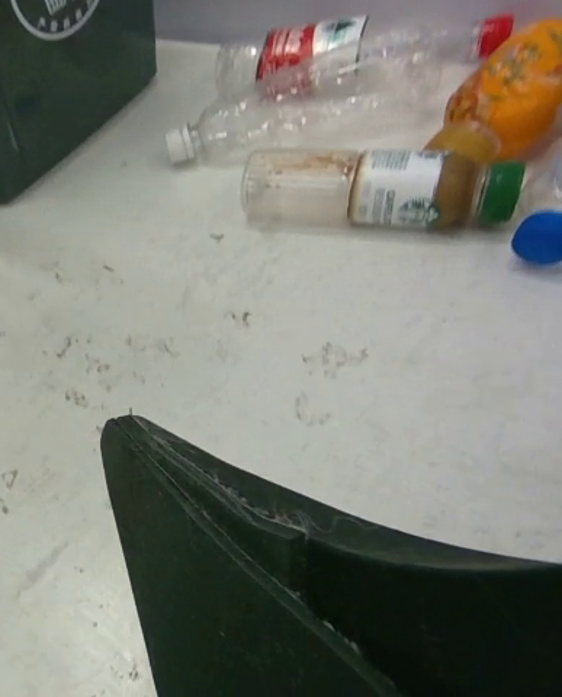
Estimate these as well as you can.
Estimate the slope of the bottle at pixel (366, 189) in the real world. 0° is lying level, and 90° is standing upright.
0 degrees
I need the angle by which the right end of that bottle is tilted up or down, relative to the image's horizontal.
down by 1 degree
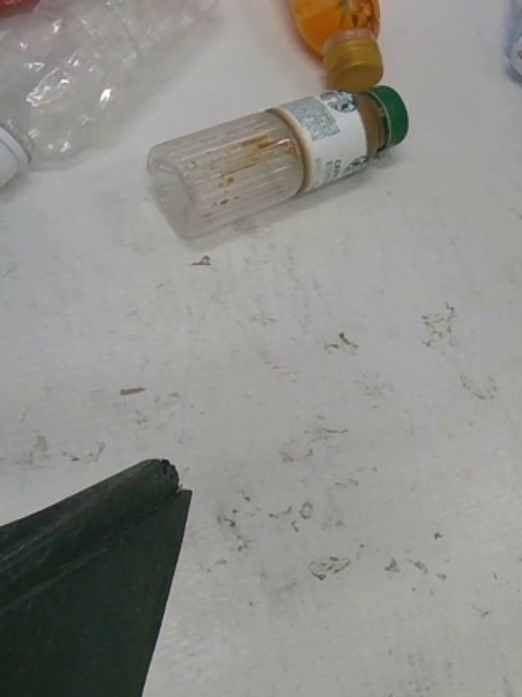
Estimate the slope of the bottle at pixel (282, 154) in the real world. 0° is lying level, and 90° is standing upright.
2 degrees
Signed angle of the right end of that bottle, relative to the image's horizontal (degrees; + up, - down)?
21
